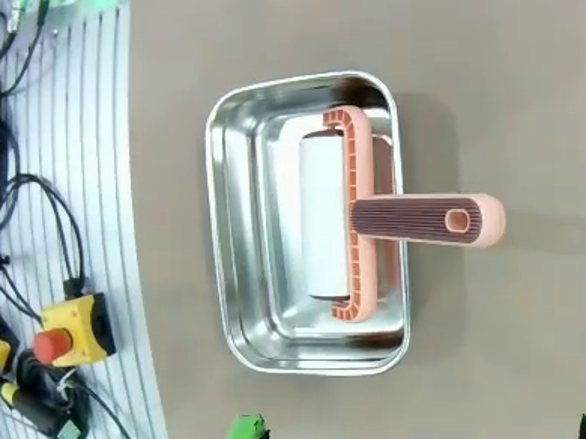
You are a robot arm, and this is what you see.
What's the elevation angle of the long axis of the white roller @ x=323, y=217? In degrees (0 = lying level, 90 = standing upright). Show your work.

Ends: upper x=322, y=136; lower x=326, y=297
Axis, lower to upper (right, down, forward): x=-0.04, y=-1.00, z=-0.07
Up: x=-0.41, y=0.06, z=-0.91
Result: 1°.

